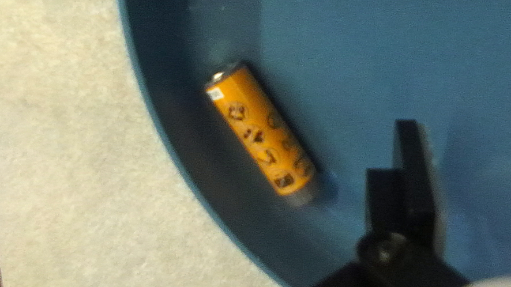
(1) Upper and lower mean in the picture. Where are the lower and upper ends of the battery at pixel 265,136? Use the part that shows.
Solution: 311,201 and 219,71
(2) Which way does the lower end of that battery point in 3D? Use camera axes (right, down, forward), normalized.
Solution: [0.56, 0.78, 0.29]
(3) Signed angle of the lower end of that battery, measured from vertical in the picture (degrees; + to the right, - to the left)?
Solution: 35
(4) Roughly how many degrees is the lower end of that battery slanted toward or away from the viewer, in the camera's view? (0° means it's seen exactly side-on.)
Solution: Away by 17°
